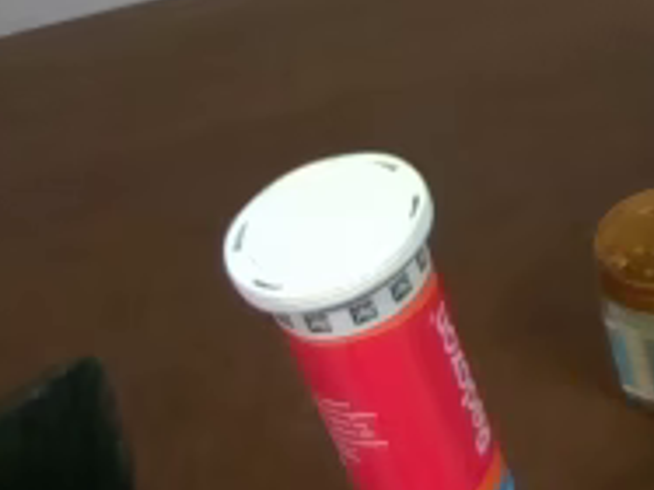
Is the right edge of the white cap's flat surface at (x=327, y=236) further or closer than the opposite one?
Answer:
closer
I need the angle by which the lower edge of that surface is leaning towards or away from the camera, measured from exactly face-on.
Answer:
39 degrees towards
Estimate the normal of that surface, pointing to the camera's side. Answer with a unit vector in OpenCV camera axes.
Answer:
[-0.39, -0.58, -0.72]
